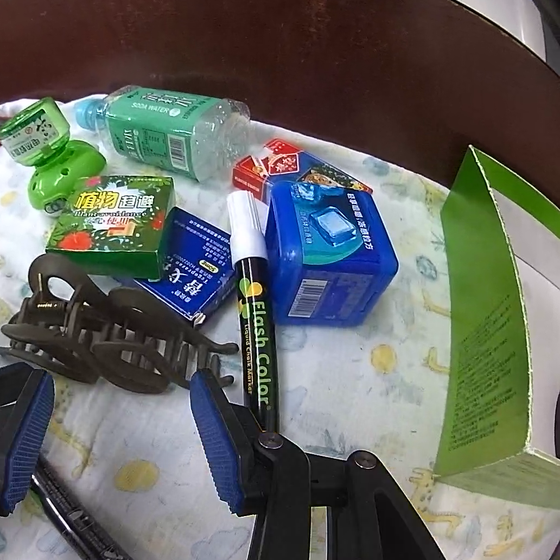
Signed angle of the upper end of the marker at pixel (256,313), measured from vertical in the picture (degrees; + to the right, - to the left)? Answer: -5
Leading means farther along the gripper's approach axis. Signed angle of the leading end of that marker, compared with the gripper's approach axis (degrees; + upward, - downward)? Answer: 52
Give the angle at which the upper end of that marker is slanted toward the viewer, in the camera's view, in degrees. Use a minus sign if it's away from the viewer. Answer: -22
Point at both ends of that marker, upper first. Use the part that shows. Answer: (240,190) and (260,436)
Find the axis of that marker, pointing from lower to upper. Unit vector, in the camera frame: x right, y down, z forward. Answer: x=-0.13, y=-0.91, z=0.40
